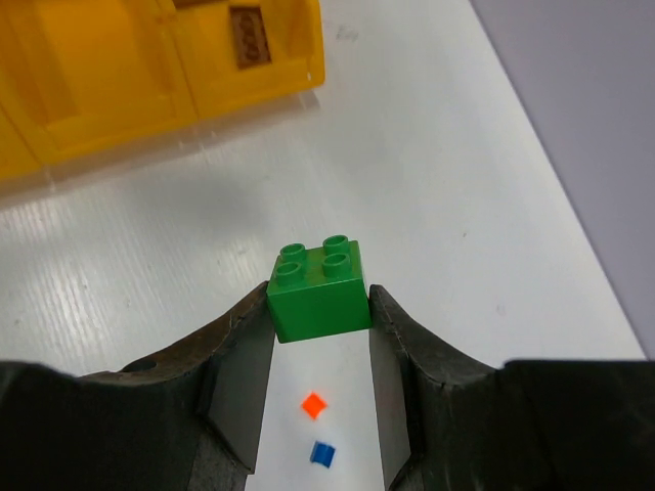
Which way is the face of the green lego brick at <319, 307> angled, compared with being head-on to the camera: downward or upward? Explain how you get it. Normal (right, down, forward): (0.00, 0.40, -0.92)
Result: downward
